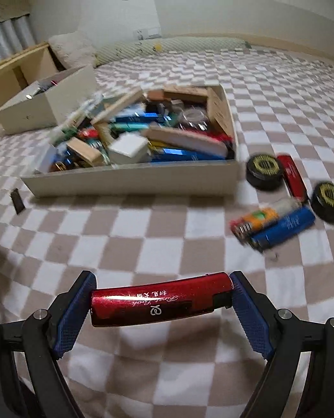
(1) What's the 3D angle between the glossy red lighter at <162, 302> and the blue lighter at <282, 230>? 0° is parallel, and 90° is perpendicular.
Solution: 18 deg
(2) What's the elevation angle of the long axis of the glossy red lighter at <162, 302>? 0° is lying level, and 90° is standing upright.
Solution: 13 deg
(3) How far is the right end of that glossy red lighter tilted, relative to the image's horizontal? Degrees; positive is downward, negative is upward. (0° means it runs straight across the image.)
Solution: -11
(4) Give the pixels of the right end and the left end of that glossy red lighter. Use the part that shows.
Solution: <233, 285> and <90, 312>
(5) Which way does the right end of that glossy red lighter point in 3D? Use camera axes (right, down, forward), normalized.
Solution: x=0.97, y=-0.12, z=0.22
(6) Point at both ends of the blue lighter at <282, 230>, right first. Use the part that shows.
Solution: <312, 212> and <252, 247>
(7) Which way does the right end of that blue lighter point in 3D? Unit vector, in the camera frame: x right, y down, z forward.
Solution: x=0.92, y=-0.39, z=0.07
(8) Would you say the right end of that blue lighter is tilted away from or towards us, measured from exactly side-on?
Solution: away from us
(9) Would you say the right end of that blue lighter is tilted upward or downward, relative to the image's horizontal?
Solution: upward
